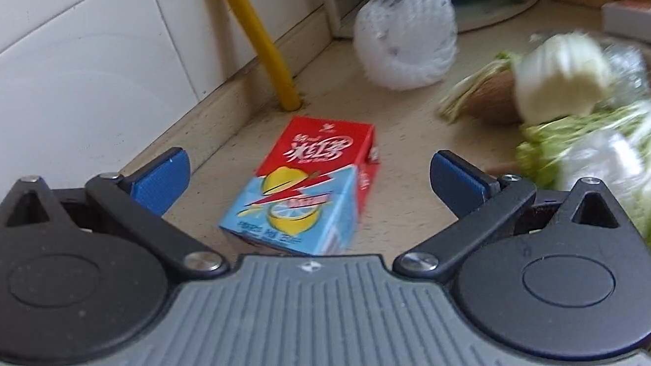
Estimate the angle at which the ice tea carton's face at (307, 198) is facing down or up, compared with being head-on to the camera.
Up by 39 degrees.
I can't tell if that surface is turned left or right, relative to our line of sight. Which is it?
Left.
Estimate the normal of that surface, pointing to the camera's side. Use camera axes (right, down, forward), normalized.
[-0.19, -0.65, -0.74]
